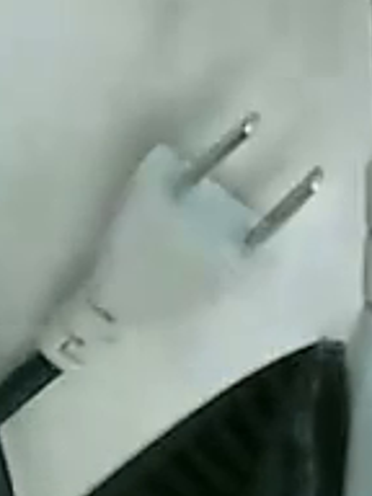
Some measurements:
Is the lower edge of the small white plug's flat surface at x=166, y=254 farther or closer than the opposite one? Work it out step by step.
Normal (right, down, forward): x=-0.15, y=0.51, z=-0.85
Result: farther

